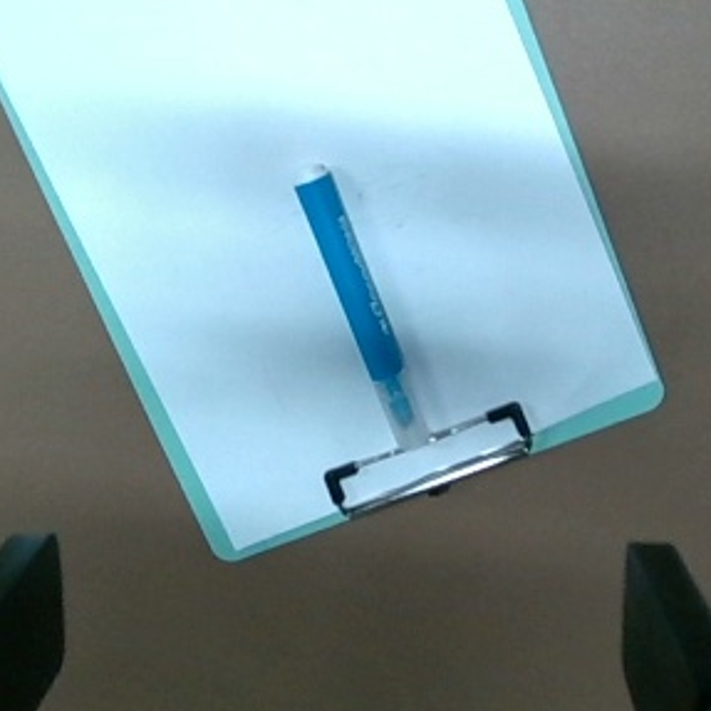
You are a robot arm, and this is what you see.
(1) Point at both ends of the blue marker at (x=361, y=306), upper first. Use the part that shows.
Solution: (x=309, y=170) and (x=413, y=444)
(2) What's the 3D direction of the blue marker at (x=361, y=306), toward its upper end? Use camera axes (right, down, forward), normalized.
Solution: x=-0.34, y=-0.87, z=-0.35
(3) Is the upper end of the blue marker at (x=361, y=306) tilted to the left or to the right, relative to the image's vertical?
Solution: left
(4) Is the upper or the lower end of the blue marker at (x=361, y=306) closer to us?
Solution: upper
